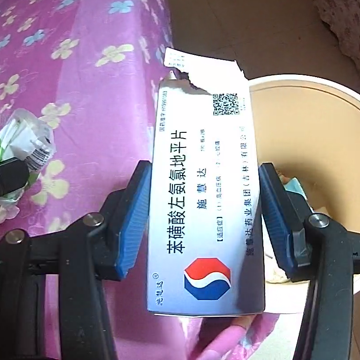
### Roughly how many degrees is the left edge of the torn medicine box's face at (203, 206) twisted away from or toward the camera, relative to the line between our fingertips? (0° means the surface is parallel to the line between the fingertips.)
Away by 4 degrees

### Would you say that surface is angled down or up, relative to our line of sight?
Up

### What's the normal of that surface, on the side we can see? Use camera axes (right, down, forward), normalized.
x=-0.14, y=-0.28, z=-0.95

